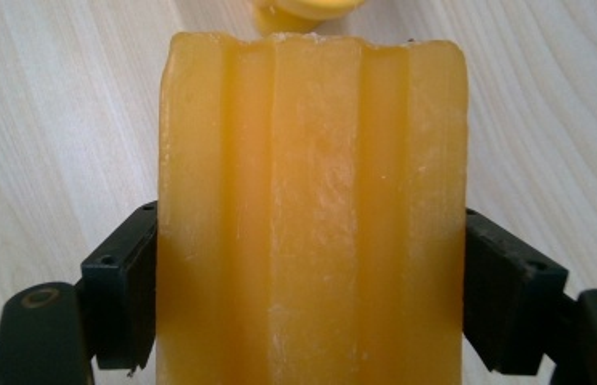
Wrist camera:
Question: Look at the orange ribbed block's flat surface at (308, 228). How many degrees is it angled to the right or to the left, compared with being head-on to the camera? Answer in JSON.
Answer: {"direction": "right", "degrees": 6}

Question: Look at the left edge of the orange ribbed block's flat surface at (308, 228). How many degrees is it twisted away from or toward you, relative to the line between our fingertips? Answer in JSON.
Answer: {"direction": "away", "degrees": 1}

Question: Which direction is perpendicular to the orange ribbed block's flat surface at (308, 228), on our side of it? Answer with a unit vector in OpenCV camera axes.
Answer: x=0.07, y=0.01, z=-1.00

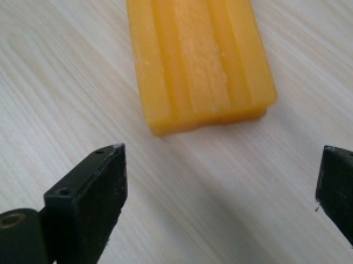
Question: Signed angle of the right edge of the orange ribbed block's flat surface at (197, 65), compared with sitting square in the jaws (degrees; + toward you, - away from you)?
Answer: 0

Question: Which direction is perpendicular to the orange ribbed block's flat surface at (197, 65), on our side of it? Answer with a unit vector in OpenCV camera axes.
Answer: x=-0.06, y=-0.24, z=-0.97

